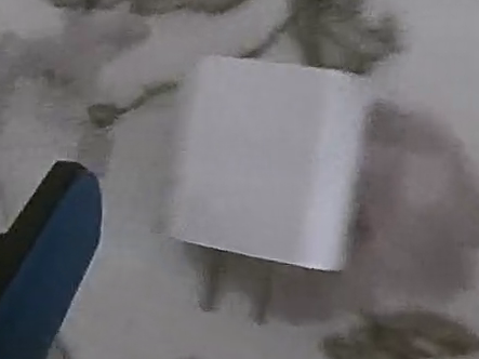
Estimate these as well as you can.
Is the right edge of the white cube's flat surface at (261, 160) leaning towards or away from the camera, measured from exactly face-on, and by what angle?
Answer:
17° towards
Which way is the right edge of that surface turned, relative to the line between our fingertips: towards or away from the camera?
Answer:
Towards
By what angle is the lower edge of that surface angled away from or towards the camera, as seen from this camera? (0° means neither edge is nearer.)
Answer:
7° towards
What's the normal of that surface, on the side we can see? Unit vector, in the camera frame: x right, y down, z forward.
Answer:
[-0.32, -0.10, -0.94]
